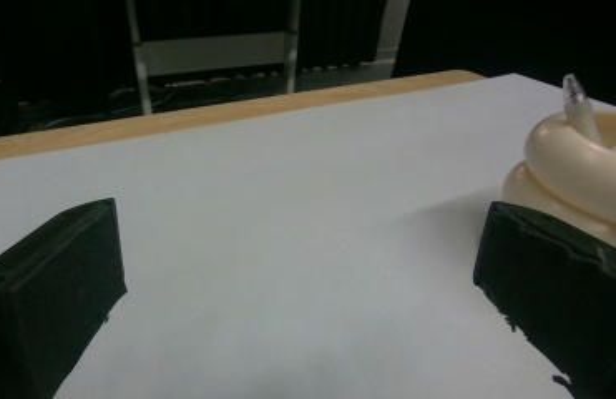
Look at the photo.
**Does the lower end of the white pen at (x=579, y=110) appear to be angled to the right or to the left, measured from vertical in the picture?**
To the right.

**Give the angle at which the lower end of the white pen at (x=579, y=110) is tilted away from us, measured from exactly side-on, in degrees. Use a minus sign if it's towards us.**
7

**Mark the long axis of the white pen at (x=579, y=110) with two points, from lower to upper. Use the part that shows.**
(x=594, y=145) and (x=565, y=75)

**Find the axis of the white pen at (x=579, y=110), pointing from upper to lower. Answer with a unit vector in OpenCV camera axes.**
[0.40, 0.91, 0.08]

